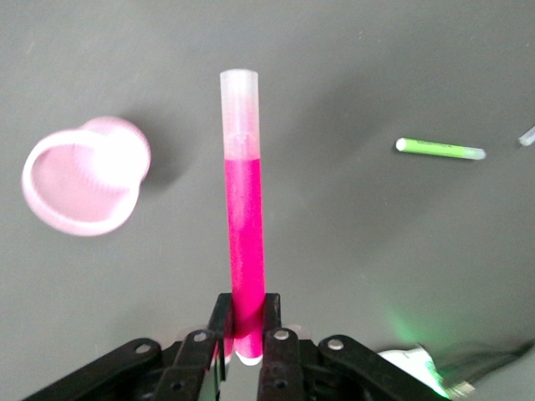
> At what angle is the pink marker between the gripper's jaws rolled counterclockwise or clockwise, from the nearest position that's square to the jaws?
1° counterclockwise
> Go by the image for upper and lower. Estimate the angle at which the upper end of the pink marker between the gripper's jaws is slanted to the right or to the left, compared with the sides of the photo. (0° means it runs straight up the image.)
3° to the left
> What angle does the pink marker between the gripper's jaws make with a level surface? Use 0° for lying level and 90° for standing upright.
13°
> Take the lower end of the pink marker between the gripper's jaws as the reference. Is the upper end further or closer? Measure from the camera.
closer
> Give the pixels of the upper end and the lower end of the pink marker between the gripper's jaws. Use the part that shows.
column 237, row 69 and column 251, row 364
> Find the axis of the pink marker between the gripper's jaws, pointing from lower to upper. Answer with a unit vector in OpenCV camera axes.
(-0.03, -0.99, -0.17)
